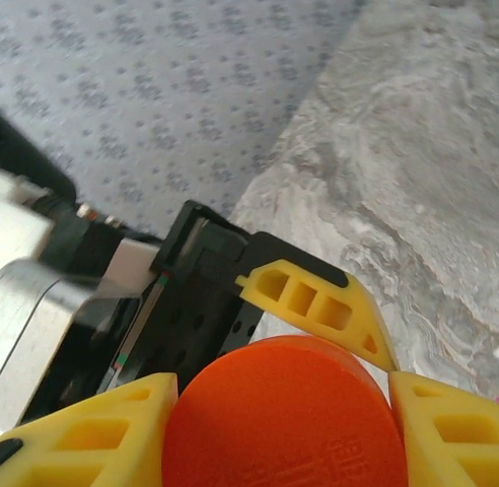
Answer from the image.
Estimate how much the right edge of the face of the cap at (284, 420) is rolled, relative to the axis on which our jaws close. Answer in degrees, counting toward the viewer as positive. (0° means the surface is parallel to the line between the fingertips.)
7
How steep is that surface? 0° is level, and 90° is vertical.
43 degrees
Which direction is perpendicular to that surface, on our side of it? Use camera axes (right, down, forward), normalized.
[-0.20, -0.13, -0.97]
